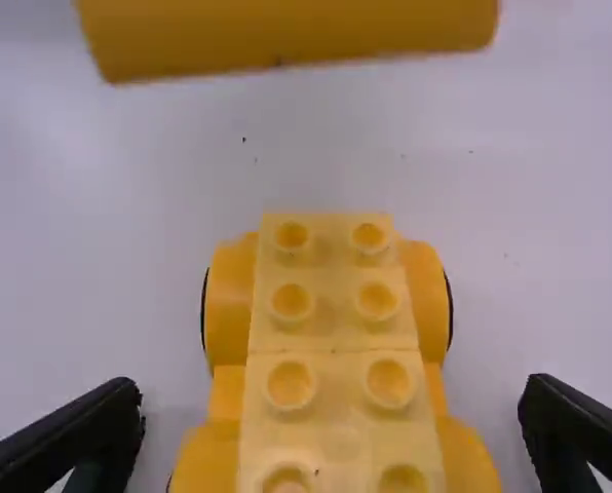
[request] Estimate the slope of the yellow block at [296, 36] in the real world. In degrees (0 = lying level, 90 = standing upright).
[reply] 4 degrees.
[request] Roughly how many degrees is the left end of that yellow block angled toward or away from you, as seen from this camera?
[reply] 0 degrees.
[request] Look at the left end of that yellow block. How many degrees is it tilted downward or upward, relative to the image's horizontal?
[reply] Downward by 4 degrees.
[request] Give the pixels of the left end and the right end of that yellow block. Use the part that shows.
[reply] [90, 50] and [496, 24]
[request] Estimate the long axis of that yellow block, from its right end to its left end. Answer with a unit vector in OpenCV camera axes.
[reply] x=-1.00, y=0.09, z=0.01
